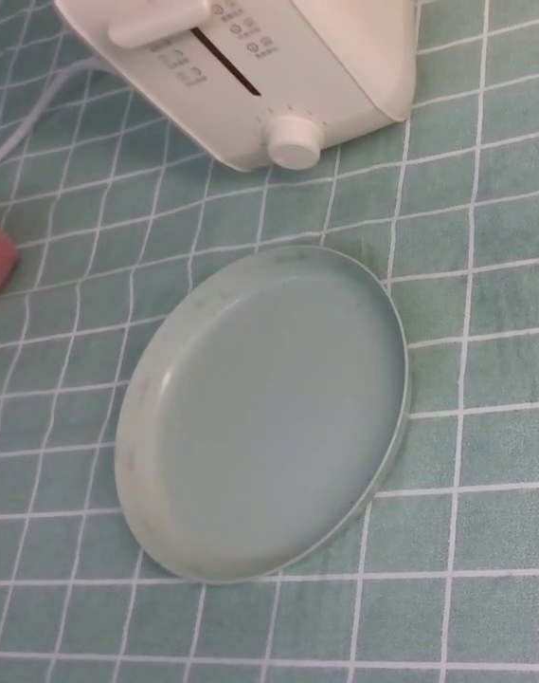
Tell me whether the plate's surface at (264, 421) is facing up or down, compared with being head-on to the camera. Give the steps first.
Normal (right, down, forward): [-0.62, -0.34, -0.71]
Result: up
